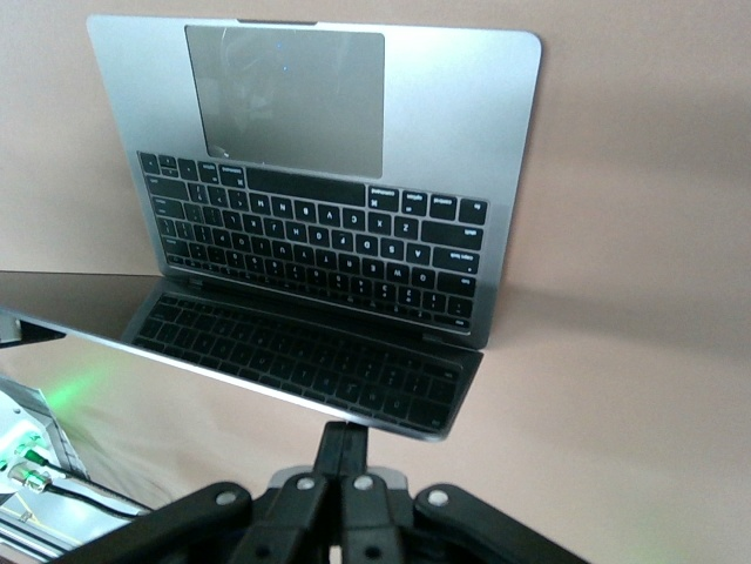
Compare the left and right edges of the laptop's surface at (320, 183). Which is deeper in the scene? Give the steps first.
Normal (right, down, forward): [-0.34, 0.50, -0.80]
Result: Left
